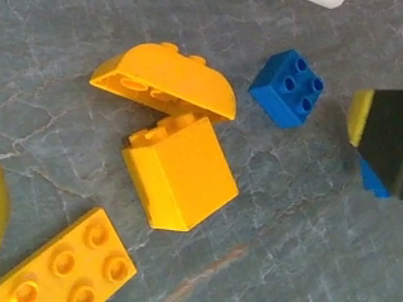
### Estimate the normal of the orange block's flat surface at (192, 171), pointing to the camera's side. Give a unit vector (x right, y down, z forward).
(0.54, -0.06, -0.84)

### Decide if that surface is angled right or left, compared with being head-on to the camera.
Right.

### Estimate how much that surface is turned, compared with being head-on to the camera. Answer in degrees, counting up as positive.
2

